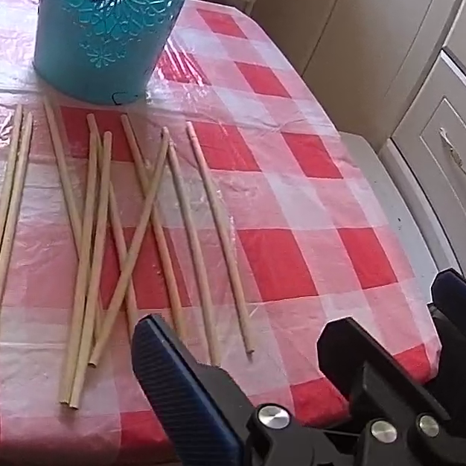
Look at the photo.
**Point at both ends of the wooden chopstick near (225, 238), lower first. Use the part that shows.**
(250, 356) and (188, 123)

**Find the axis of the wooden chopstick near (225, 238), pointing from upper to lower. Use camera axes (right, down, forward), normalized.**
x=0.25, y=0.79, z=-0.56

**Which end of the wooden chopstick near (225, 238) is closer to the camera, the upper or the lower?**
lower

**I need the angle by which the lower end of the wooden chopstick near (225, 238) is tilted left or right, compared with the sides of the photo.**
15° right

